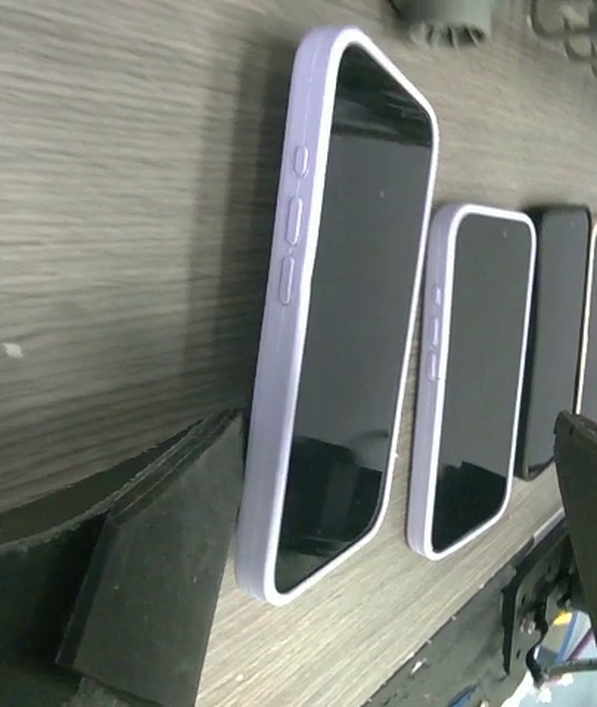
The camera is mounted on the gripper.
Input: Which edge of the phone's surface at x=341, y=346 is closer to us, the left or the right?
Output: left
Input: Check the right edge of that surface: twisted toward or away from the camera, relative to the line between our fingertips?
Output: away
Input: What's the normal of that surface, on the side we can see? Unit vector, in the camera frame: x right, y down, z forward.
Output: [0.78, 0.16, -0.61]
